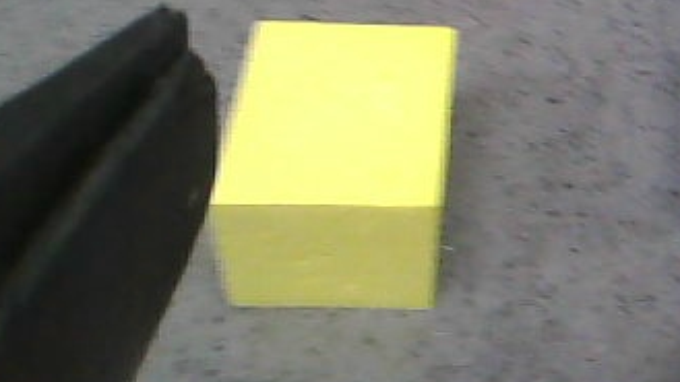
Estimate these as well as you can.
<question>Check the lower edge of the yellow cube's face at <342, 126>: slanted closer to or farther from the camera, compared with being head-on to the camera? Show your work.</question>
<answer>Normal (right, down, forward): [-0.07, -0.50, -0.86]
Result: Closer to the camera.</answer>
